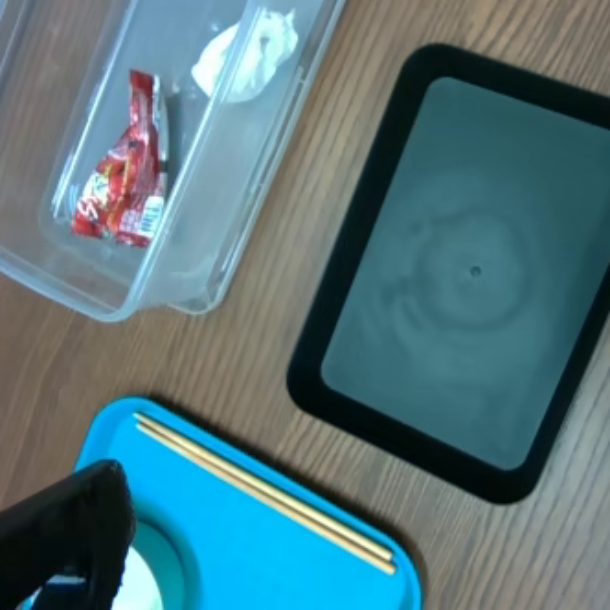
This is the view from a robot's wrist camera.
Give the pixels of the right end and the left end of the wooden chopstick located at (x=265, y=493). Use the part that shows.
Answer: (x=396, y=566) and (x=132, y=417)
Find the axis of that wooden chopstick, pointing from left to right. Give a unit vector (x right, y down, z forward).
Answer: [0.84, 0.40, -0.36]
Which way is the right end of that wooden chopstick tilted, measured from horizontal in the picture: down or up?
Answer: Down.
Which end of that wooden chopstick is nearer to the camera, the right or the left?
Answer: Right.
